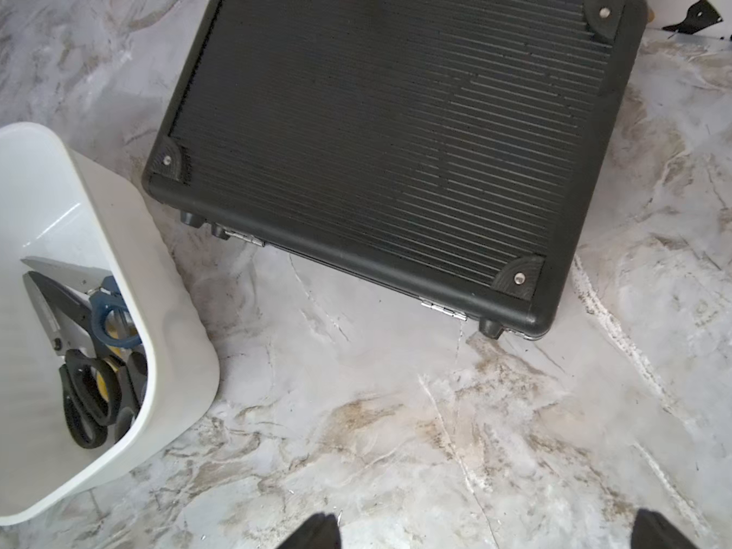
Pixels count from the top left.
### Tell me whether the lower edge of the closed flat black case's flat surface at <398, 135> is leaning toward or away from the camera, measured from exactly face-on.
Toward.

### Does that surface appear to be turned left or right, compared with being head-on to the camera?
Left.

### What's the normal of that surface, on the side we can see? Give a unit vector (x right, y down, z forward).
[-0.43, -0.22, -0.88]

